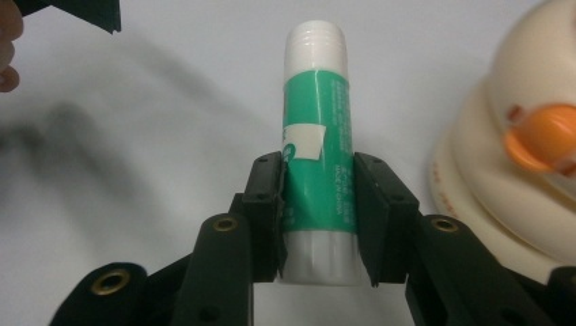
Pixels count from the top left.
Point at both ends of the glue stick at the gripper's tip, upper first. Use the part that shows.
(313, 21) and (322, 284)
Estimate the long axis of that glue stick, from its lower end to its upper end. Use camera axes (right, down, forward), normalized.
(0.01, -0.93, 0.38)
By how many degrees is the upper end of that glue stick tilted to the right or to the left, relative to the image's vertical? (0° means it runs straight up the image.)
2° to the left.
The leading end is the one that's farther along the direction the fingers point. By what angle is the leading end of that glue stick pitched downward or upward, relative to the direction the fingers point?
50° upward.
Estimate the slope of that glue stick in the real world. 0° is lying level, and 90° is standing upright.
8°.
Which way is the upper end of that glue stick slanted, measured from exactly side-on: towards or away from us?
Away from us.
